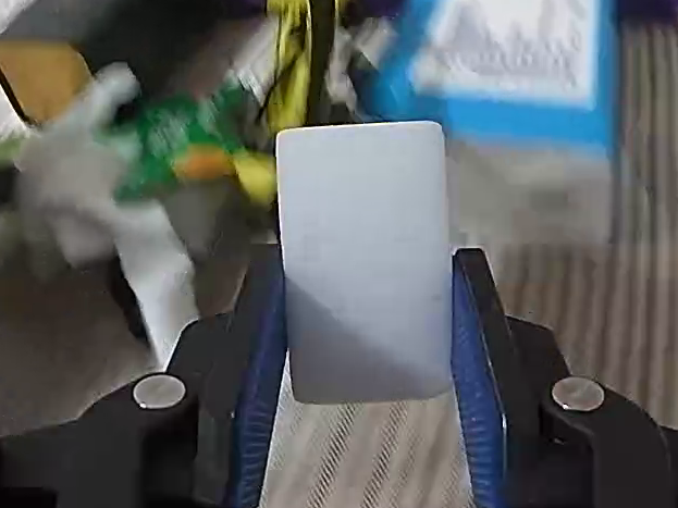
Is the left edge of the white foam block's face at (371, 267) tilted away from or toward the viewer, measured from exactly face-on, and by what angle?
away by 1 degree
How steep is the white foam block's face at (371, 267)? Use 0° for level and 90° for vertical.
48 degrees
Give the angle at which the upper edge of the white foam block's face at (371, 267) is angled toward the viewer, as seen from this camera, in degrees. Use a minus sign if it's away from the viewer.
12
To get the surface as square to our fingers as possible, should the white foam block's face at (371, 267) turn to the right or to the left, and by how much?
turn it right by 2 degrees
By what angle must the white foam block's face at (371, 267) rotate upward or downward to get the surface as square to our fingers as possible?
turn it down by 18 degrees
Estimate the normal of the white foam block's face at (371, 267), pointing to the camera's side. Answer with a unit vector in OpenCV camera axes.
(-0.07, 0.19, -0.98)
